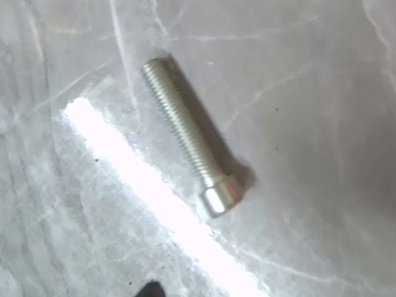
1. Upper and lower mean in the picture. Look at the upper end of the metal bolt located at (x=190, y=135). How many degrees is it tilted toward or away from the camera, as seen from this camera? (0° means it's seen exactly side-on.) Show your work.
Ends: upper (x=149, y=62); lower (x=231, y=208)
Axis, lower to upper (right, down, forward): [-0.52, -0.86, 0.00]
Result: 2° away
